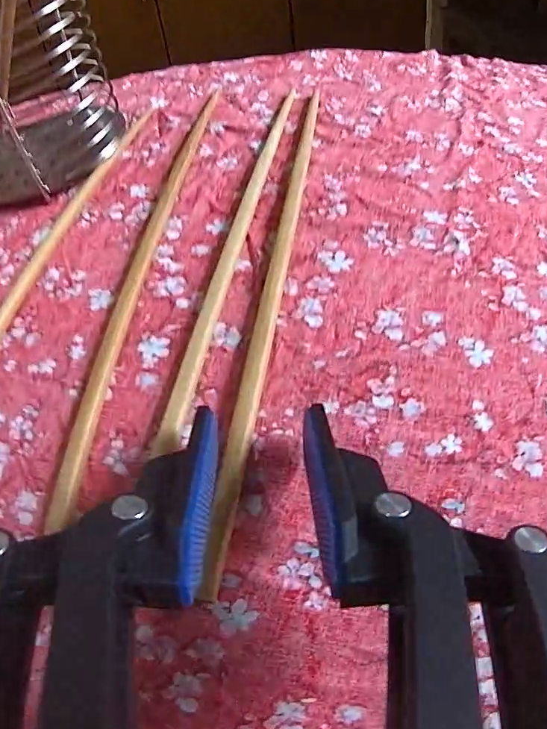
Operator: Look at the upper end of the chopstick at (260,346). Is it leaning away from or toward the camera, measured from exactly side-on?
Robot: Away from the camera.
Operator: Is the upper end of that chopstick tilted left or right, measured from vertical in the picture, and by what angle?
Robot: Right by 13°.
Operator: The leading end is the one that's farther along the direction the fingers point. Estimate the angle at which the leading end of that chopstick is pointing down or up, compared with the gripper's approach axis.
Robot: Up by 40°.
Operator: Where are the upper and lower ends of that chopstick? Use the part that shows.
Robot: (317,91) and (202,599)
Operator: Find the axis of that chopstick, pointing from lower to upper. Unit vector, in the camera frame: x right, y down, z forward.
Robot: (0.18, -0.86, 0.47)
